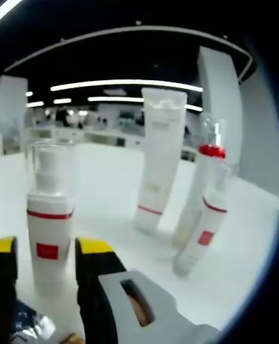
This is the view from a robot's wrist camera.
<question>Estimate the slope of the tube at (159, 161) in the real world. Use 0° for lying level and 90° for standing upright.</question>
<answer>87 degrees</answer>
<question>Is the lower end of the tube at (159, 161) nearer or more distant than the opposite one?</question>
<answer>More distant</answer>
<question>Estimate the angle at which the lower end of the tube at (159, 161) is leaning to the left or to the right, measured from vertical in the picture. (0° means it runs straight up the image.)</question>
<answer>Left by 8 degrees</answer>
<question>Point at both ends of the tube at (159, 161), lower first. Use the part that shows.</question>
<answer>(142, 232) and (161, 89)</answer>
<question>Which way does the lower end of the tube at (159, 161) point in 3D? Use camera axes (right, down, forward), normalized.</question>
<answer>[-0.15, 0.97, 0.21]</answer>
